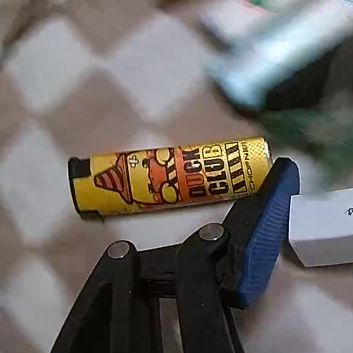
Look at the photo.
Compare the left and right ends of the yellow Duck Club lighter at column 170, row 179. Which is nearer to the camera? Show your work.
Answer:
Ends: right column 273, row 160; left column 70, row 194
Axis, left to right (right, down, forward): (0.96, -0.19, -0.21)
Result: the right end
